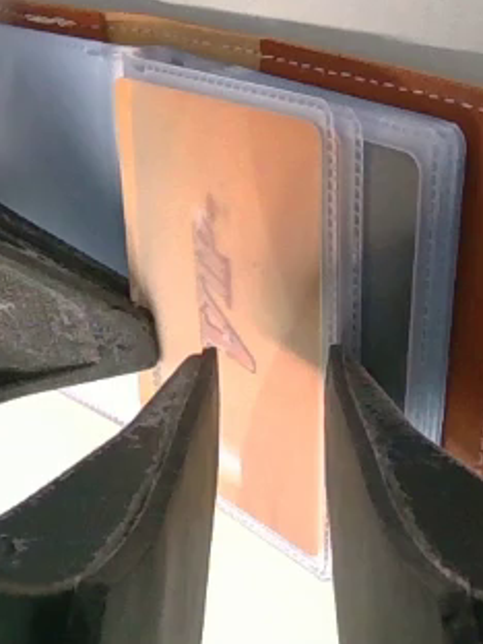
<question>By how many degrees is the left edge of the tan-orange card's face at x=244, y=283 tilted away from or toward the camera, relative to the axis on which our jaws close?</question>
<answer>away by 44 deg</answer>
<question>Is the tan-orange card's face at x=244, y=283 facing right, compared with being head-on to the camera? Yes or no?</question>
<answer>no</answer>
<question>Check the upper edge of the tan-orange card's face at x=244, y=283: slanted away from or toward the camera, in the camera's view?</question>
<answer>toward</answer>
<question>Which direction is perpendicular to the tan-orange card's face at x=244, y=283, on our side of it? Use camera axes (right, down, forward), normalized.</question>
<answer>x=-0.71, y=0.38, z=-0.59</answer>
